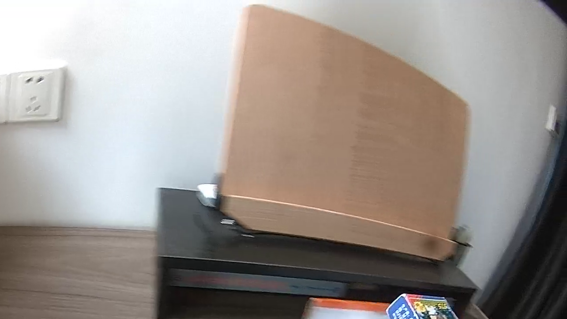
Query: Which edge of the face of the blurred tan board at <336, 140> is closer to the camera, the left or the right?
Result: The left edge
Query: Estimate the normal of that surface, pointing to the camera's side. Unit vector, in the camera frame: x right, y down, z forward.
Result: (0.39, -0.02, -0.92)
